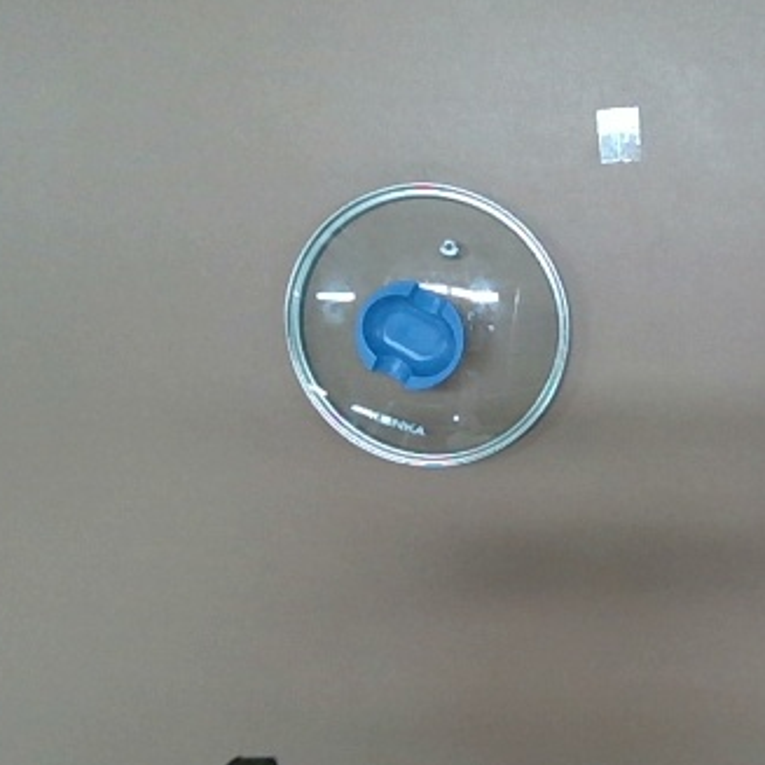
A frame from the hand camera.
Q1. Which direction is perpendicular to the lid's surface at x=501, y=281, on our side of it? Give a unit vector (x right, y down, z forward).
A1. x=-0.24, y=0.16, z=-0.96

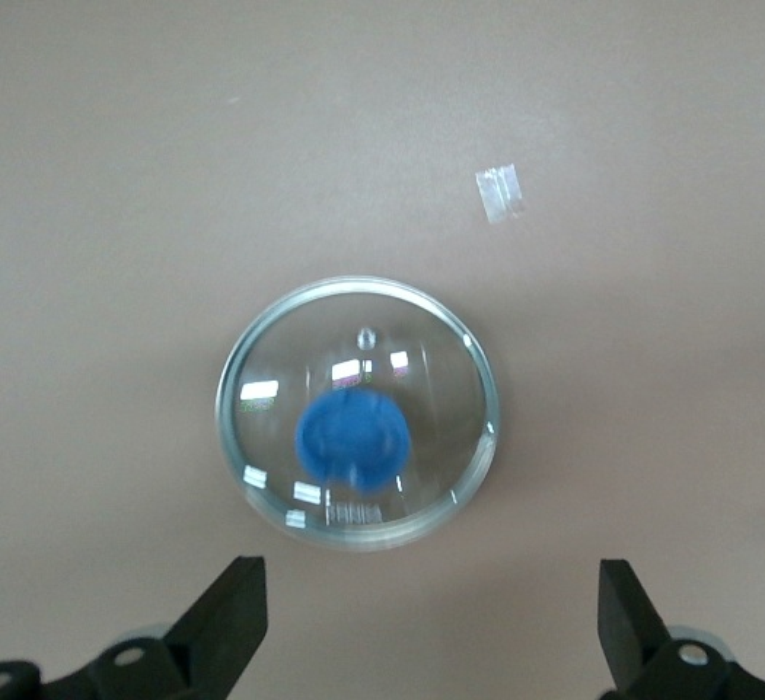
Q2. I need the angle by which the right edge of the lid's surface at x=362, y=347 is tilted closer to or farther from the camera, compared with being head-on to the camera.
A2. Closer by 4°

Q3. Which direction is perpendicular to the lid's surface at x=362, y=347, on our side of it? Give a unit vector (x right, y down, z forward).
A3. x=-0.04, y=0.16, z=-0.99

